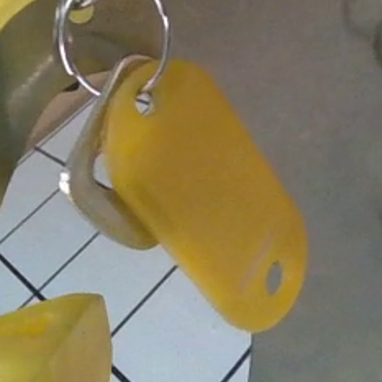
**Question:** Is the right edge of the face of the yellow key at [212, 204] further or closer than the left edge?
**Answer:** Further

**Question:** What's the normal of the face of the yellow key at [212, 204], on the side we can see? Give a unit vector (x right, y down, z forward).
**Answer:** [0.57, 0.00, -0.82]

